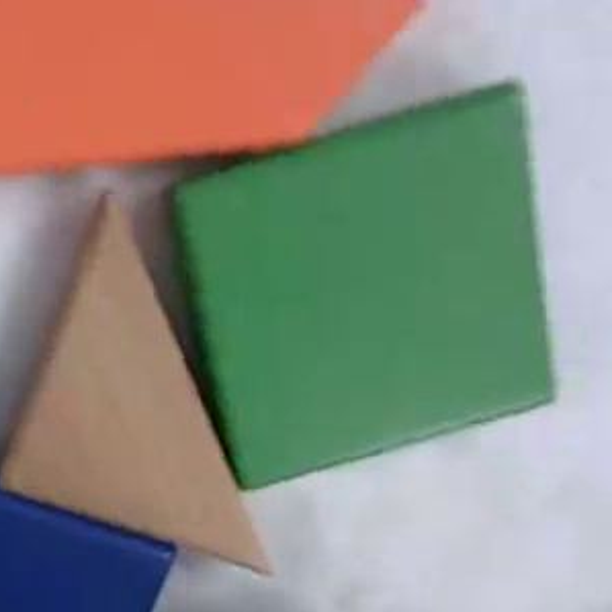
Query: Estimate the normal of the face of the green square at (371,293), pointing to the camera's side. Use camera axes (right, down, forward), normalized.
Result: x=0.31, y=0.22, z=-0.93
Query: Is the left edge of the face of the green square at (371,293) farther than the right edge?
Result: No
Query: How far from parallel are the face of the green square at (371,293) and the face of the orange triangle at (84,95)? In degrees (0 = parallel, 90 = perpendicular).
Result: 2°
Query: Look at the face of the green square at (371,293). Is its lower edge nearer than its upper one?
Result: No
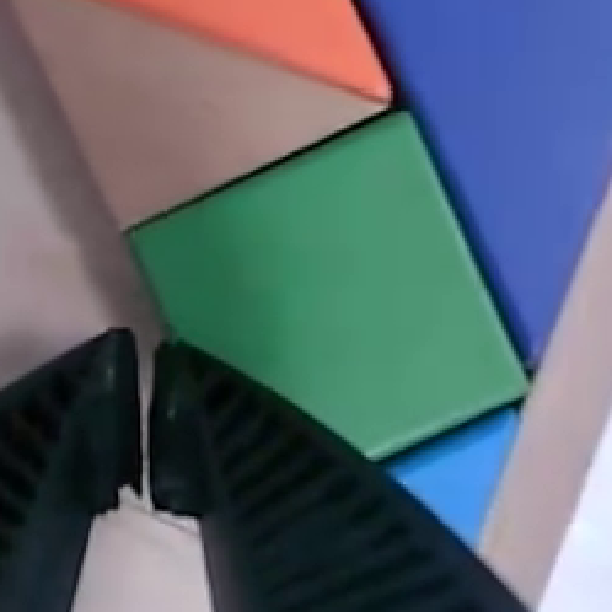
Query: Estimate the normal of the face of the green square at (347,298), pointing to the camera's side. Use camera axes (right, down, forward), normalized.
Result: x=0.09, y=0.14, z=-0.99
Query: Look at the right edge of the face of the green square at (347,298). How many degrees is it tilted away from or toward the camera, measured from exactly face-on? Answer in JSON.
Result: {"direction": "away", "degrees": 7}
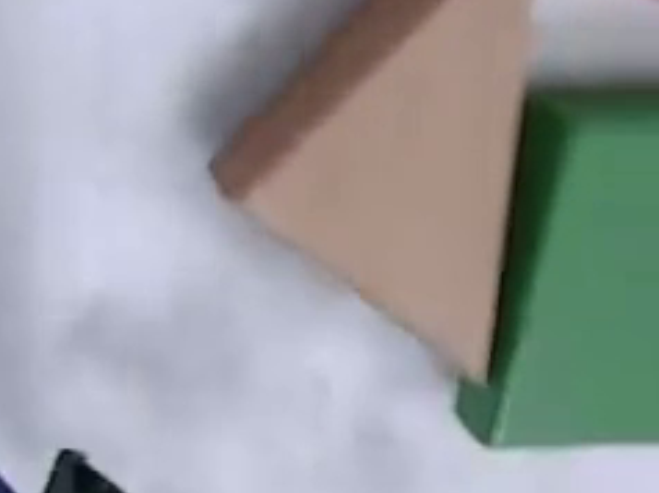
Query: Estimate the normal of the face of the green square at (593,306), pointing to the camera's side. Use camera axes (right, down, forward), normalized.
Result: x=0.32, y=0.49, z=-0.81
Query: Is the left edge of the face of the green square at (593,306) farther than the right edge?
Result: No
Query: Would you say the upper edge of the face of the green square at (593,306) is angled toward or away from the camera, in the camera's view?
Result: Toward
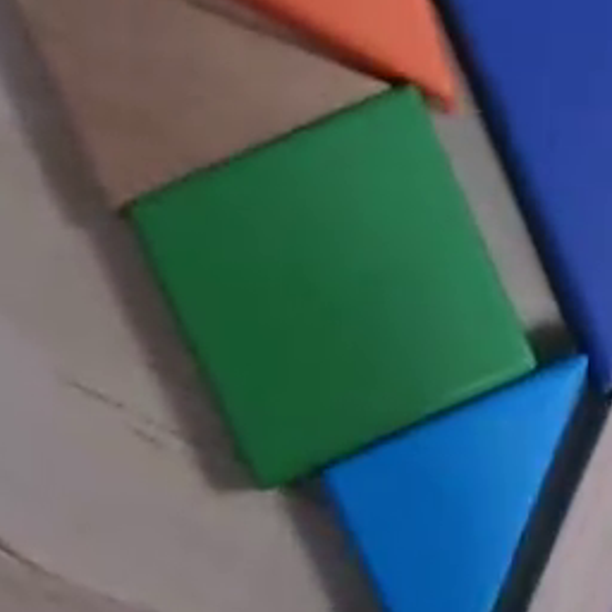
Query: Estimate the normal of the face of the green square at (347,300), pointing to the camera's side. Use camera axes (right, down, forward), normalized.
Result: x=-0.09, y=-0.06, z=-0.99
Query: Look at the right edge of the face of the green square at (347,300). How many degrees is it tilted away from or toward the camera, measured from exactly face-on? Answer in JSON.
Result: {"direction": "toward", "degrees": 3}
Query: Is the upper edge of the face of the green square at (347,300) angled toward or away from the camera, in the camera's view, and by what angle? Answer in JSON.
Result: {"direction": "away", "degrees": 4}
